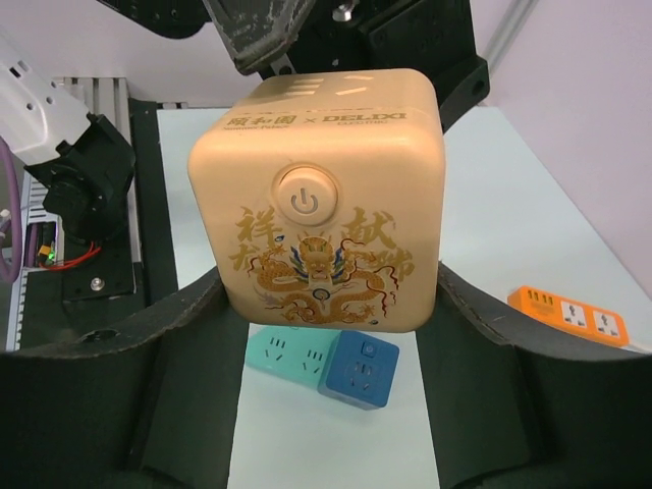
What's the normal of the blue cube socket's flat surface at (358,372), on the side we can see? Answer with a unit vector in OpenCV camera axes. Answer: (0.10, -0.50, -0.86)
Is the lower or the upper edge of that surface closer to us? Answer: the lower edge
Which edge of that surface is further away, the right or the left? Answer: the right edge
